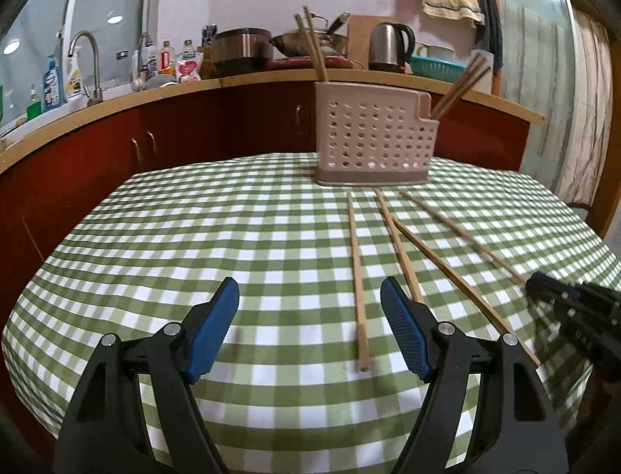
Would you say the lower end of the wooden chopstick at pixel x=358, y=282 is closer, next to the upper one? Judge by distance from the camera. yep
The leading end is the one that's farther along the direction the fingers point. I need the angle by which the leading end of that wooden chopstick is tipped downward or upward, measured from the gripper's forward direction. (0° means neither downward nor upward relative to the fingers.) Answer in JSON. {"direction": "up", "degrees": 18}
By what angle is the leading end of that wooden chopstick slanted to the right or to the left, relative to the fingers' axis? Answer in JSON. {"direction": "right", "degrees": 5}
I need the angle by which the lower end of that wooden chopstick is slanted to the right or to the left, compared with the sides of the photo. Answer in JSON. {"direction": "right", "degrees": 5}
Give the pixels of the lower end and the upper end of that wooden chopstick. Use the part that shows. x=363, y=371 and x=348, y=193
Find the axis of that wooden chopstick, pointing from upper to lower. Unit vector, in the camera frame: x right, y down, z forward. (-0.08, 0.60, -0.79)
